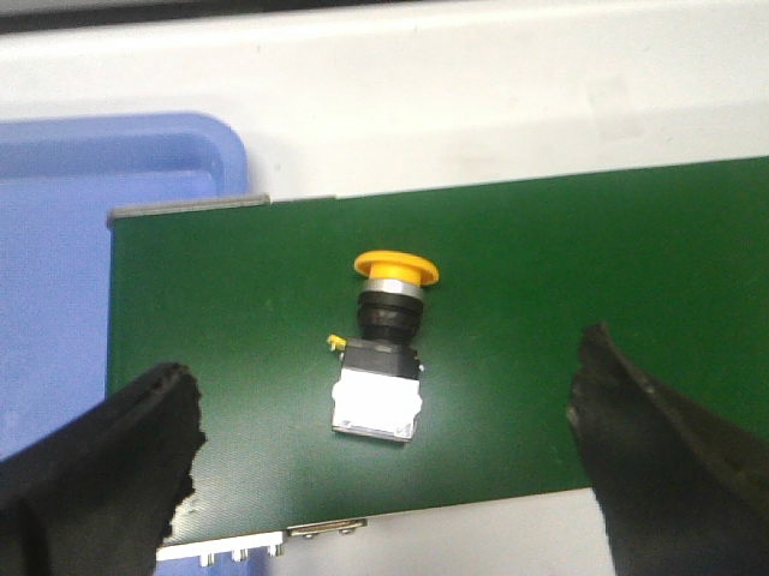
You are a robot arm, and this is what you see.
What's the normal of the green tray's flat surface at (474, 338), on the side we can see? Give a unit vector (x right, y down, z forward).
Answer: x=0.02, y=-0.30, z=-0.96
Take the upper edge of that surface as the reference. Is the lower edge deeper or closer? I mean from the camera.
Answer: Closer.
